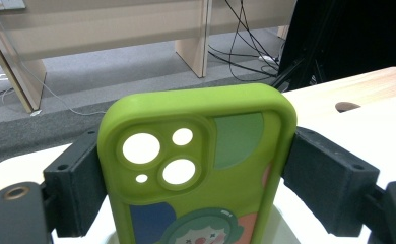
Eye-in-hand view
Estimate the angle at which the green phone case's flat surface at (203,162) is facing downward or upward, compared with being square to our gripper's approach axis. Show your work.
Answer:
Normal (right, down, forward): x=0.25, y=0.42, z=-0.87
Fingers: x=-0.07, y=-0.32, z=0.95
Result: down by 7 degrees
